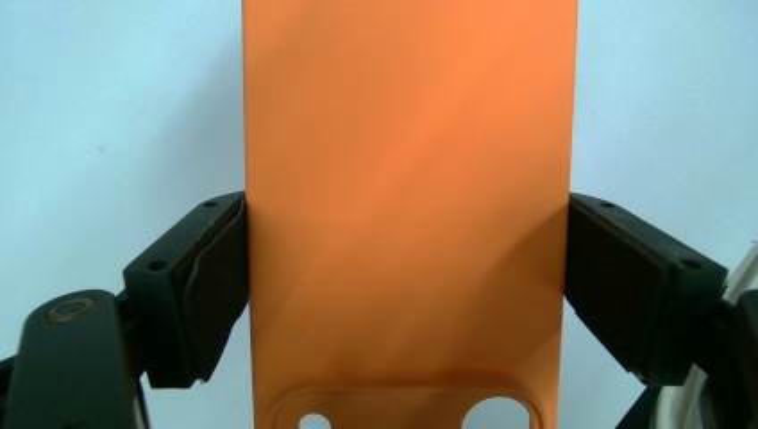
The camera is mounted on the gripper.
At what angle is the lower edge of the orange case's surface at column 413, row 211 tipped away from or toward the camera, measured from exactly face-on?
5 deg away
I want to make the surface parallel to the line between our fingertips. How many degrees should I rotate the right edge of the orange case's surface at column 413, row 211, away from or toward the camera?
Turn it 2 deg toward the camera
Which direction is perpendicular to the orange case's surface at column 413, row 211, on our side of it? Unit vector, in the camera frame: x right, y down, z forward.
x=0.03, y=0.09, z=-1.00
